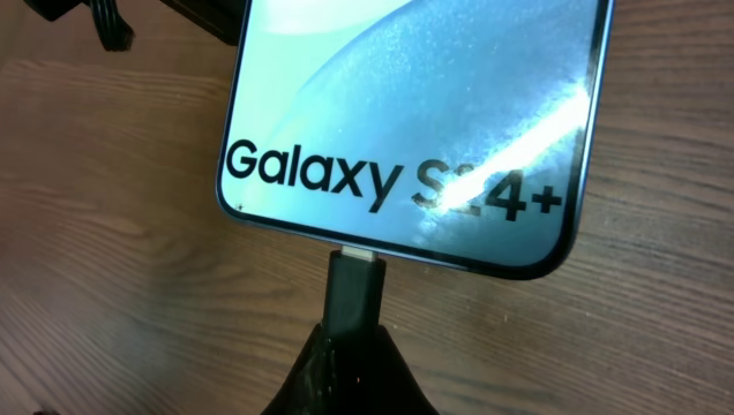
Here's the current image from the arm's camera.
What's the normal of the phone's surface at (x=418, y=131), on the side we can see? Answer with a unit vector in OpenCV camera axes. (-0.27, -0.05, -0.96)
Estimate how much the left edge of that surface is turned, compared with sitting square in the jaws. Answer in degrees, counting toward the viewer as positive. -16
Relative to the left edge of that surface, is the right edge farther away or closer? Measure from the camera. closer
